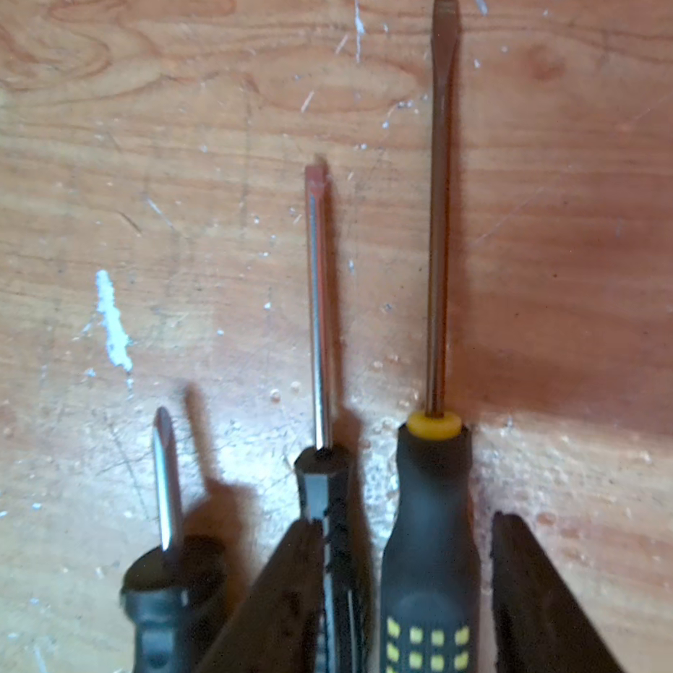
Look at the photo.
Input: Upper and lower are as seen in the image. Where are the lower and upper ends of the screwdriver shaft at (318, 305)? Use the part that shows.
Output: (324, 450) and (313, 164)
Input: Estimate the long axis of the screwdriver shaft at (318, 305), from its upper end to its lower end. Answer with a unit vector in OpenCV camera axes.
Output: [0.05, 0.98, 0.17]
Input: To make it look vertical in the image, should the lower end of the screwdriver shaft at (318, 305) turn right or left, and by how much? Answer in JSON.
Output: {"turn": "left", "degrees": 2}
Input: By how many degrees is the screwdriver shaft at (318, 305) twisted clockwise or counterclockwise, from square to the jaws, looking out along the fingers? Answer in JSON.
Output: {"direction": "counterclockwise", "degrees": 2}
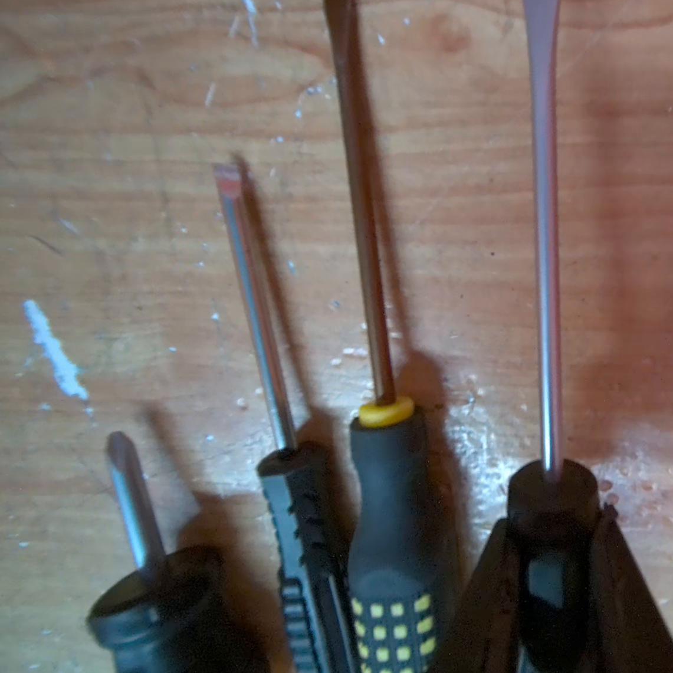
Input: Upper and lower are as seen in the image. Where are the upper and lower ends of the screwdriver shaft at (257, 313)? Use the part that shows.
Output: (224, 164) and (289, 451)
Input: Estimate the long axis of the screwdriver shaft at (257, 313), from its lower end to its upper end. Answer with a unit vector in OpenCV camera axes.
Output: [-0.20, -0.97, -0.11]
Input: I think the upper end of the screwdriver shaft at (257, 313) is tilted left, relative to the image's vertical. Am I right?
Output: Yes.
